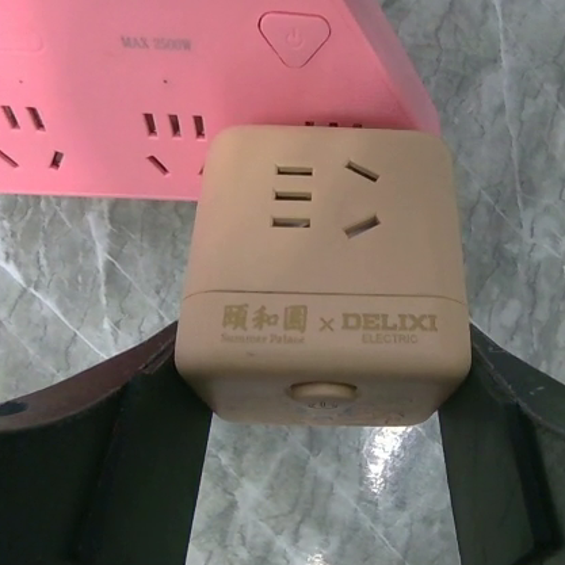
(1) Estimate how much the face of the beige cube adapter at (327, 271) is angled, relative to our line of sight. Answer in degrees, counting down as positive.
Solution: -18
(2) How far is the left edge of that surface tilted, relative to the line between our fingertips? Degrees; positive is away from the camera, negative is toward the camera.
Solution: -2
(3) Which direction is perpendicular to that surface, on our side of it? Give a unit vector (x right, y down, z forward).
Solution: [-0.10, -0.29, -0.95]
